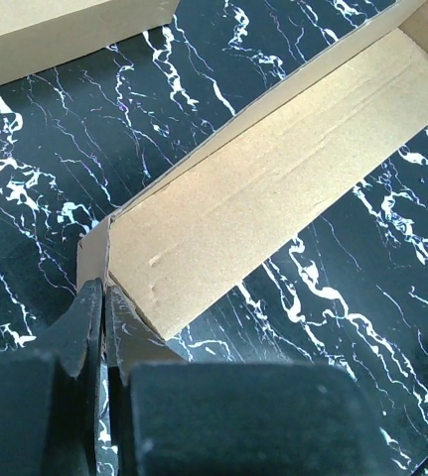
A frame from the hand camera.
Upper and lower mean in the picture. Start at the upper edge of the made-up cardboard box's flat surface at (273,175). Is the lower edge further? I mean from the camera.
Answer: no
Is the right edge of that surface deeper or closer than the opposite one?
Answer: deeper
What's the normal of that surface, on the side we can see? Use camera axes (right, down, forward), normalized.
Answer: [0.34, -0.28, -0.90]
